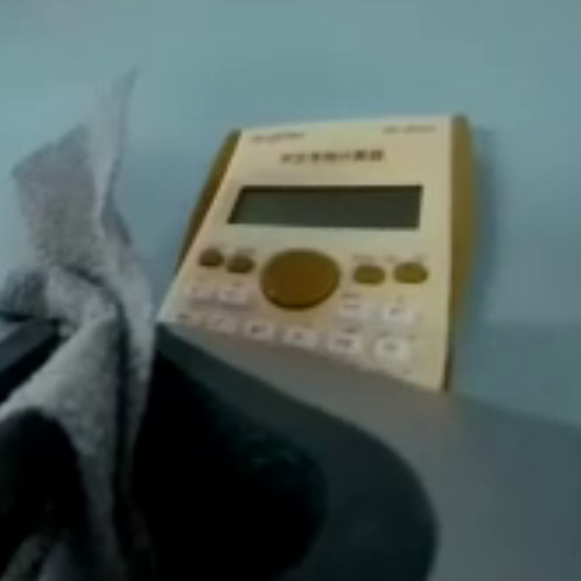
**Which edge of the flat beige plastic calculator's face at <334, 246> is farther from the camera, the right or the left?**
the left edge

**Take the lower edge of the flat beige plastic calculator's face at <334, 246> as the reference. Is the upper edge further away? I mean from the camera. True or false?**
true

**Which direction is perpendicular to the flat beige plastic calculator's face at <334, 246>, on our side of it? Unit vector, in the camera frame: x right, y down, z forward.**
x=-0.26, y=-0.52, z=-0.81

